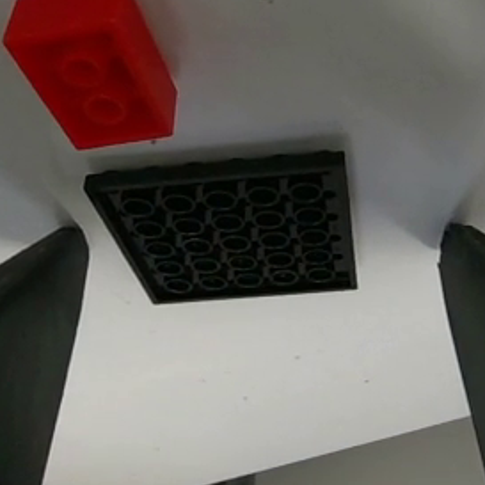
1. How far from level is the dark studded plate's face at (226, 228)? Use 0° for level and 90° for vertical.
2 degrees
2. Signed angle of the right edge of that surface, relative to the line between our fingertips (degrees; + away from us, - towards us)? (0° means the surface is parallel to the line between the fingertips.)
-1
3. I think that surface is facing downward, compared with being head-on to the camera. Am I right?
yes
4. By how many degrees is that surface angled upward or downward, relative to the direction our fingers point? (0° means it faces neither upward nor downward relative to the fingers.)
down by 2 degrees
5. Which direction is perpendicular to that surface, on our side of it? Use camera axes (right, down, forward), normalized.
[-0.04, 0.86, -0.51]
